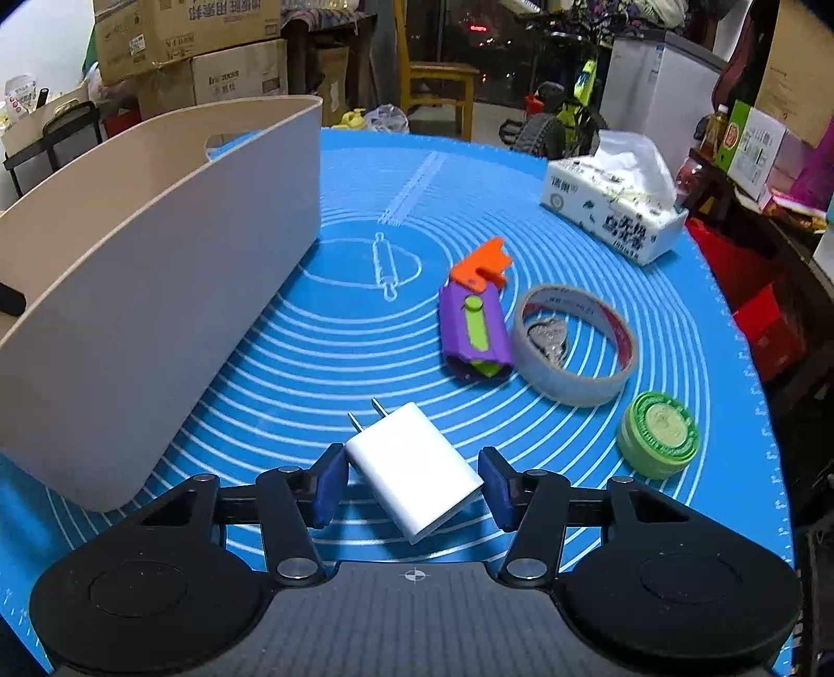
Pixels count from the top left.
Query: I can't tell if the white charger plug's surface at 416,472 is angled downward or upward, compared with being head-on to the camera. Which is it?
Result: up
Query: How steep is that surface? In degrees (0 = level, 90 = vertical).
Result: 5 deg
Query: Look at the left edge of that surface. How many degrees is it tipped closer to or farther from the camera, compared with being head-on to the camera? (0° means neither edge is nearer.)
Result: closer by 1 deg
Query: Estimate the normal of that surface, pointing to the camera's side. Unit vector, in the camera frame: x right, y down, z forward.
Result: x=0.01, y=-0.65, z=-0.76
